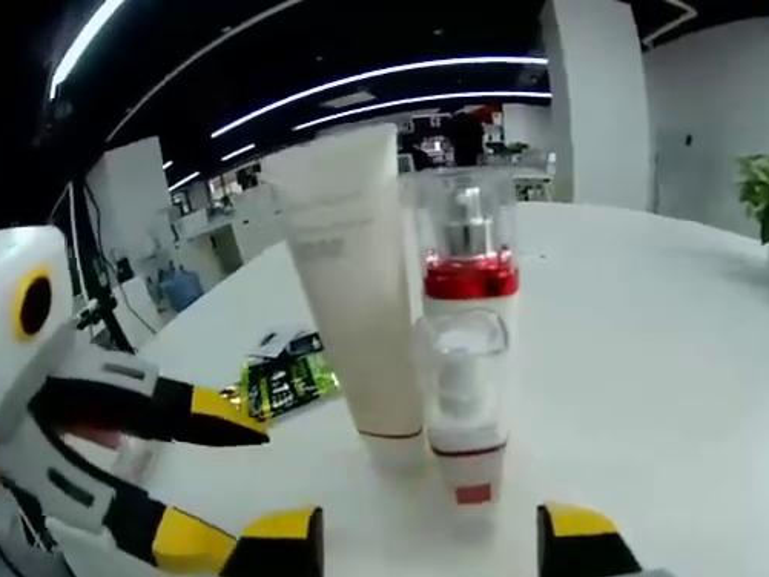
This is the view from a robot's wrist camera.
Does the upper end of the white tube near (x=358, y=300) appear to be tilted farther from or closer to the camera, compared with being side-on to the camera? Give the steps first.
Ends: upper (x=326, y=134); lower (x=402, y=467)
Axis, lower to upper (right, down, forward): (-0.18, -0.93, -0.32)
Result: closer to the camera
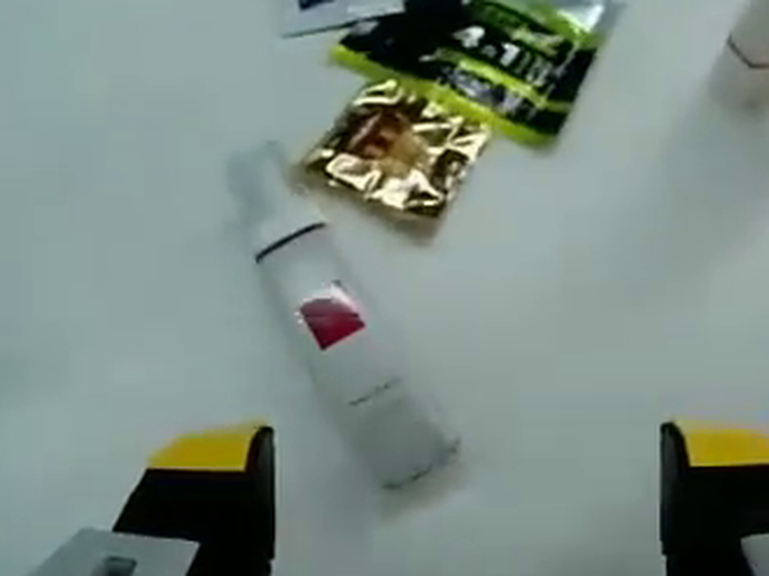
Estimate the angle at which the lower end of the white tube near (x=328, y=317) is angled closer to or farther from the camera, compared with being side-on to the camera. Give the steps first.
Ends: lower (x=422, y=475); upper (x=246, y=151)
Axis, upper to lower (right, down, forward): (0.49, 0.82, -0.31)
Result: closer to the camera by 21°
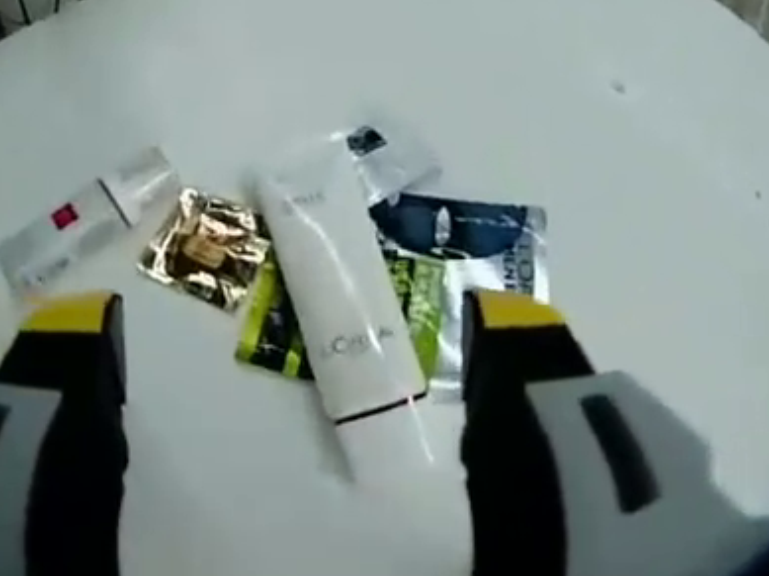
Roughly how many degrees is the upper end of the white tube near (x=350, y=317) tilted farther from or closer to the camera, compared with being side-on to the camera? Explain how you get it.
Ends: upper (x=307, y=149); lower (x=391, y=480)
Axis, lower to upper (right, down, forward): (-0.28, -0.91, 0.30)
Result: farther from the camera by 18°
